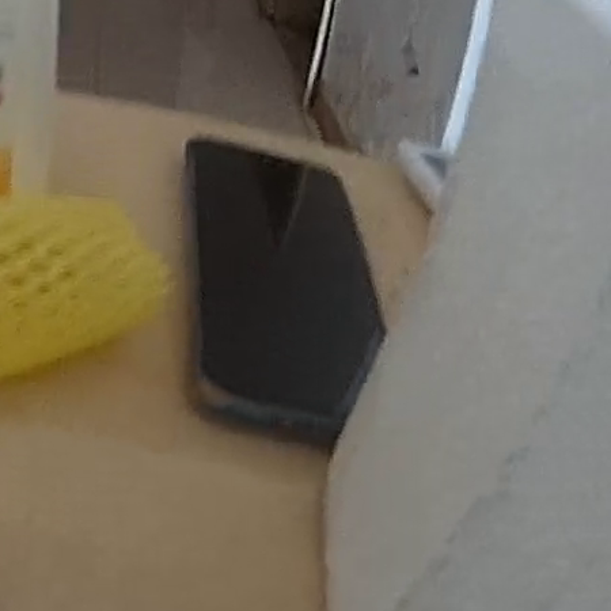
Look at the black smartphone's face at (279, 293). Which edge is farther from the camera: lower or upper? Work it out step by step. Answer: Normal (right, down, forward): (0.33, -0.76, -0.56)
Result: the upper edge
